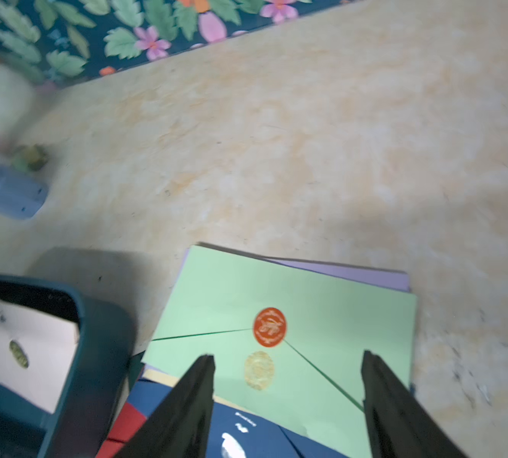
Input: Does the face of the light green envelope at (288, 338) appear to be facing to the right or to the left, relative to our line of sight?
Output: left
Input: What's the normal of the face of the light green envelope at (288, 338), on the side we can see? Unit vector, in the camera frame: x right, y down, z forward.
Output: [-0.35, -0.43, -0.83]
